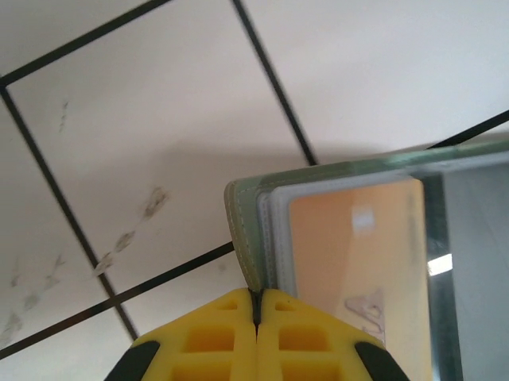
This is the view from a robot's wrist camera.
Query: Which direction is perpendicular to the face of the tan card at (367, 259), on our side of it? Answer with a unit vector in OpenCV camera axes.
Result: x=0.05, y=0.06, z=-1.00
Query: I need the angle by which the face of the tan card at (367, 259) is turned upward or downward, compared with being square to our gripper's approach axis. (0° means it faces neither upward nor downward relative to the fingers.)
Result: 23° up
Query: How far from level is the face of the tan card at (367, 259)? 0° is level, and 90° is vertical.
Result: 3°
